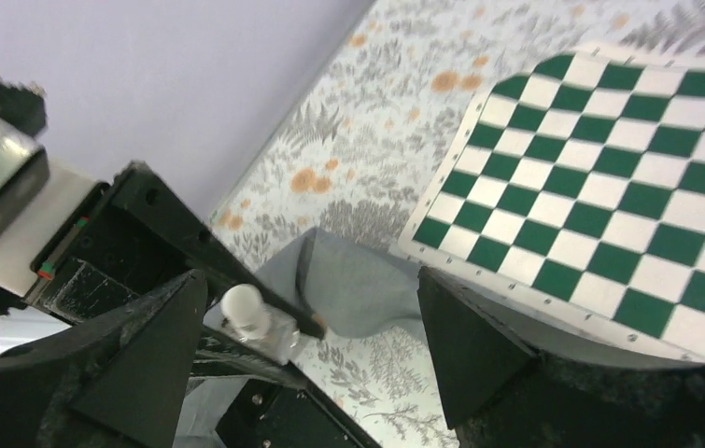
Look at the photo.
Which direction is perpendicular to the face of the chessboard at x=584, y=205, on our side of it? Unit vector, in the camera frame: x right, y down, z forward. [-0.42, -0.43, -0.80]
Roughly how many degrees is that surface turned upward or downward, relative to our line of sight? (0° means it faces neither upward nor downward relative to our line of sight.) upward by 27°
